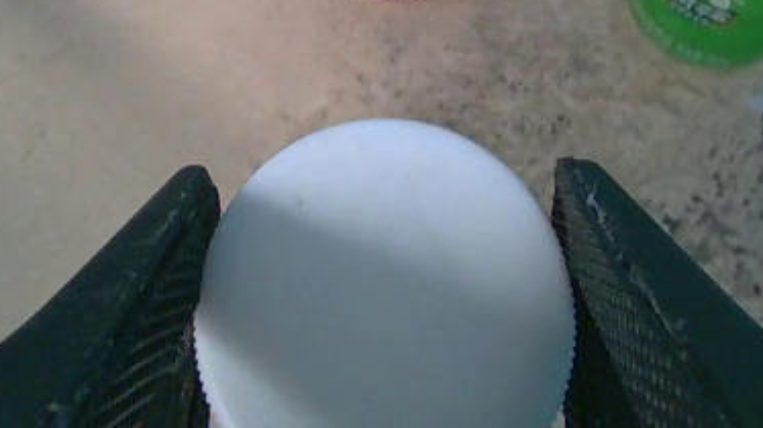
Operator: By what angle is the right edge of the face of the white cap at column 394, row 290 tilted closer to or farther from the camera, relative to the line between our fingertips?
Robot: 1° farther
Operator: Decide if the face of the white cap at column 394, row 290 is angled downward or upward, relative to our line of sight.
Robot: Up
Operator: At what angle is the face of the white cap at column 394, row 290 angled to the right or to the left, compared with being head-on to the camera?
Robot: 1° right
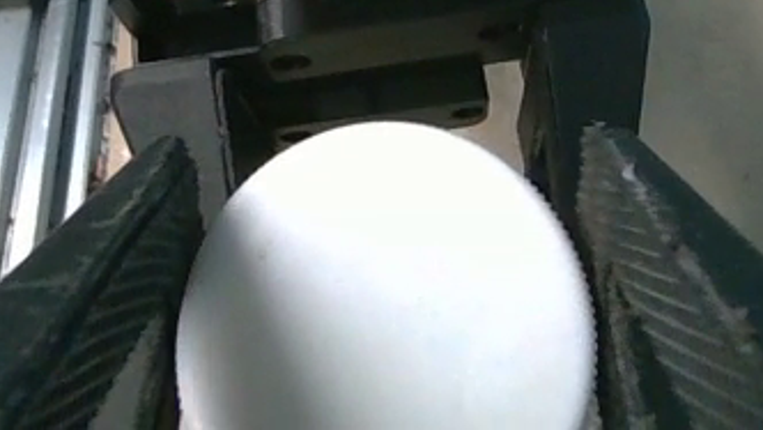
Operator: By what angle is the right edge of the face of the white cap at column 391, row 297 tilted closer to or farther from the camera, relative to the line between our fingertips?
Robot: 4° closer
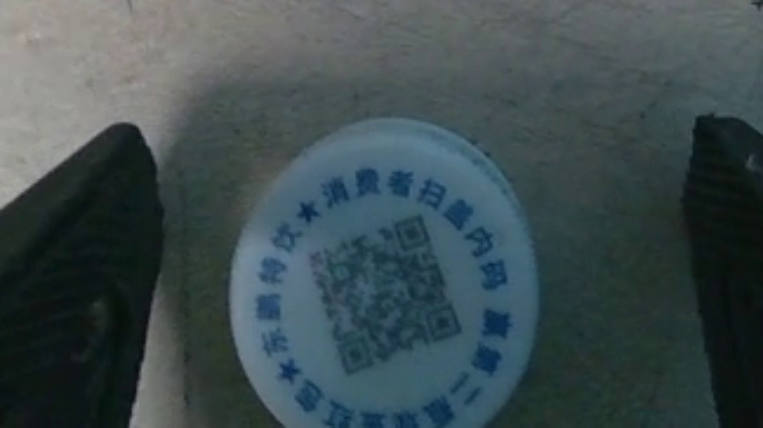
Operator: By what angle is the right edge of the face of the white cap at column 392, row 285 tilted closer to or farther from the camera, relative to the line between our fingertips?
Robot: 0°
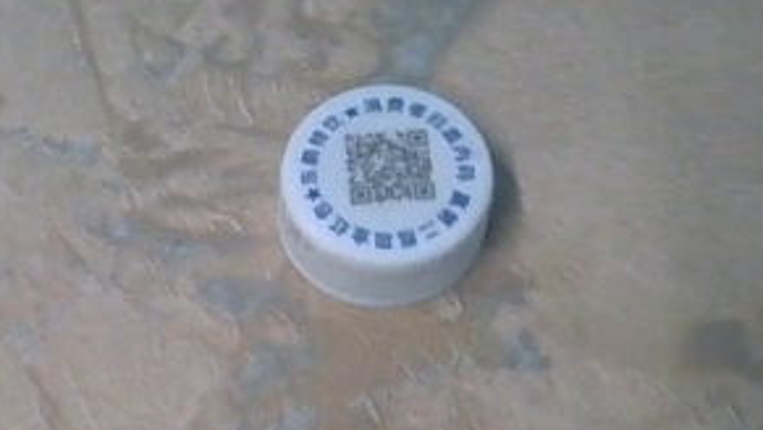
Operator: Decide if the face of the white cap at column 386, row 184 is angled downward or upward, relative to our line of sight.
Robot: Up
